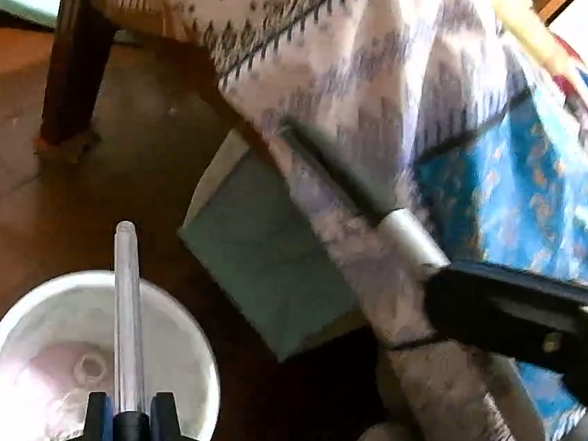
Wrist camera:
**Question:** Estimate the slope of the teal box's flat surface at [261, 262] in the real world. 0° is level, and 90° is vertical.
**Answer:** 82°

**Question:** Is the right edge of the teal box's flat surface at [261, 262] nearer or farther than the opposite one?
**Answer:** Nearer

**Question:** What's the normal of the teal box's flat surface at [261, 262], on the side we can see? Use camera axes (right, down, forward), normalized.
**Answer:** [-0.46, 0.35, -0.82]

